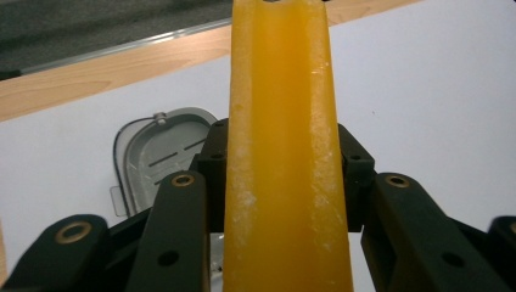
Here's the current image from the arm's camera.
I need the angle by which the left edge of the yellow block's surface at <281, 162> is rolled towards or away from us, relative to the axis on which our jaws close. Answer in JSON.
{"direction": "away", "degrees": 2}
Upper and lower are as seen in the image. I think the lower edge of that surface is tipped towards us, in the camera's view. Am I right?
yes
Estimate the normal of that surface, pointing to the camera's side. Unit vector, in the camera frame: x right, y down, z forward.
(-0.03, -0.28, -0.96)
